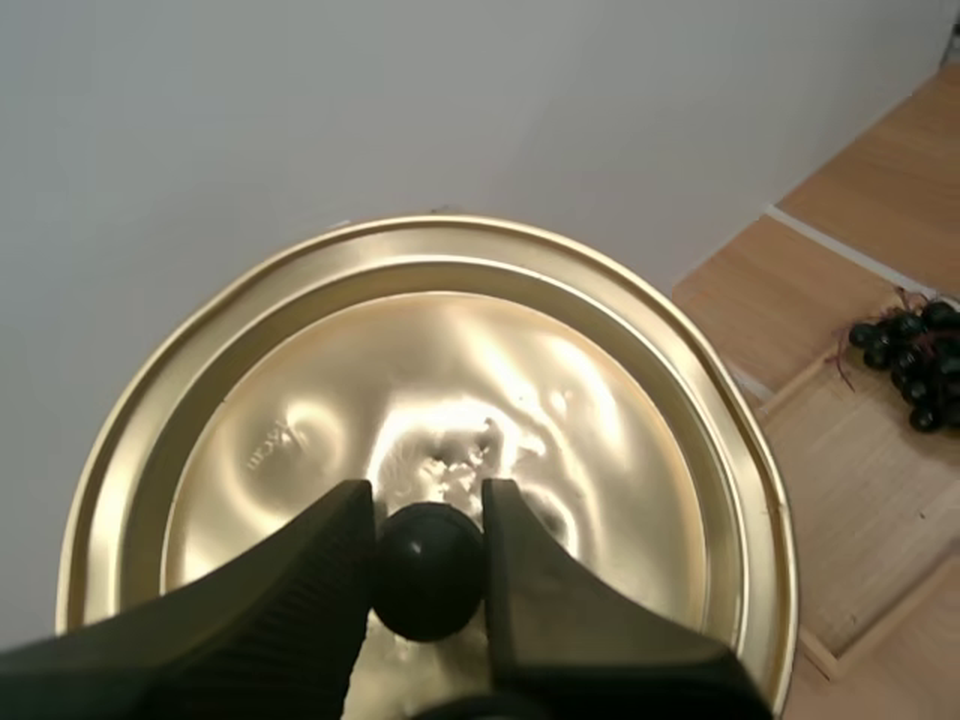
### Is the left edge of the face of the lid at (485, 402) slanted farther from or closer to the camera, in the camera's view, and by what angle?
farther from the camera by 1 deg

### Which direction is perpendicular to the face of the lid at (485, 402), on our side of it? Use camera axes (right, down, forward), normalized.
(-0.03, -0.20, -0.98)

